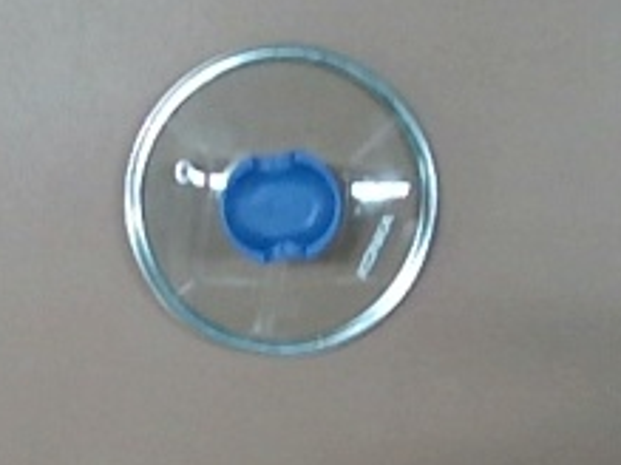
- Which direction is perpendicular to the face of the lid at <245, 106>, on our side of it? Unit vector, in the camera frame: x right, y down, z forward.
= [0.02, 0.05, -1.00]
